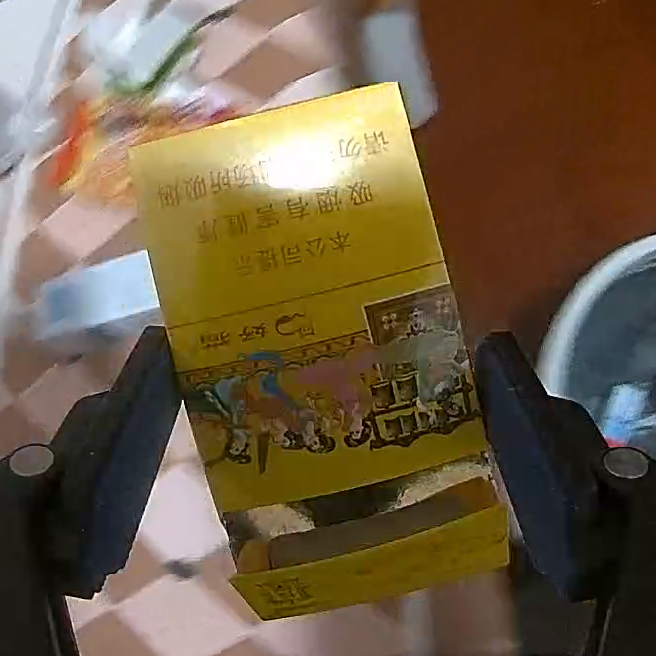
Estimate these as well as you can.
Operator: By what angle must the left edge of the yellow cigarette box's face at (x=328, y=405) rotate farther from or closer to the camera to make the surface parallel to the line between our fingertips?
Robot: 0 degrees
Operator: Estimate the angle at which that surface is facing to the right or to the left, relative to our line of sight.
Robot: 0 degrees
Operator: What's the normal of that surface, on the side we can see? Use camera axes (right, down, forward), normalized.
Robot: [0.01, 0.04, -1.00]
